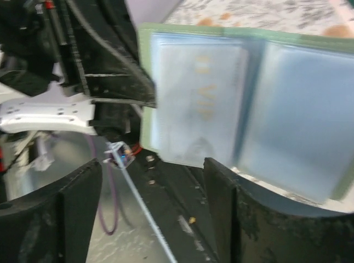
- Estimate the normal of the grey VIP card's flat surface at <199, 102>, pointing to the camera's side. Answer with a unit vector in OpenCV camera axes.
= x=-0.21, y=0.47, z=-0.86
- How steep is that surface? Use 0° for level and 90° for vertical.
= 49°.
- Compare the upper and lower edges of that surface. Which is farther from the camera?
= The lower edge.
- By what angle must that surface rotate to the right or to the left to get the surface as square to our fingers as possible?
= Turn it 18° to the right.
